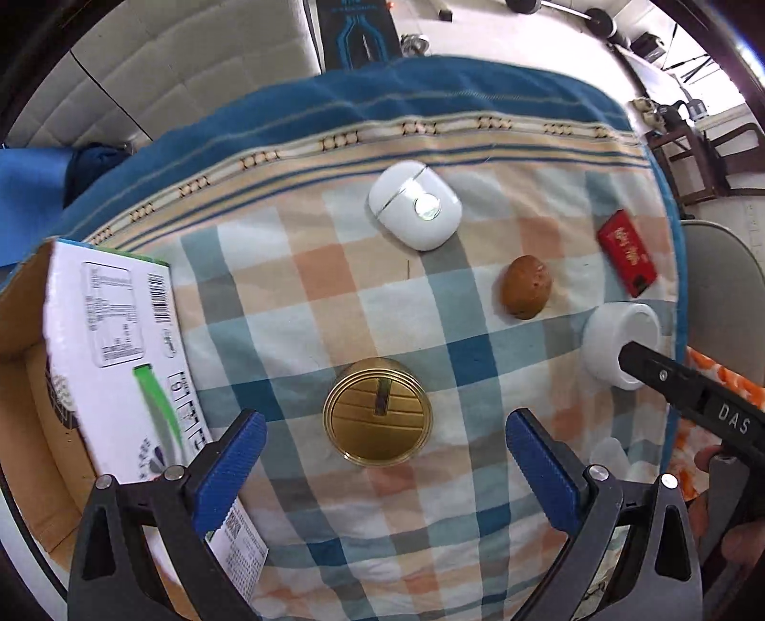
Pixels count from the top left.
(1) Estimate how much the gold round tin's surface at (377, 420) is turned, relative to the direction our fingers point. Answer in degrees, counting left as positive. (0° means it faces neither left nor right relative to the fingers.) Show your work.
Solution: Normal (right, down, forward): x=0.03, y=0.03, z=-1.00
Fingers: x=-0.01, y=-0.21, z=0.98
Result: -1
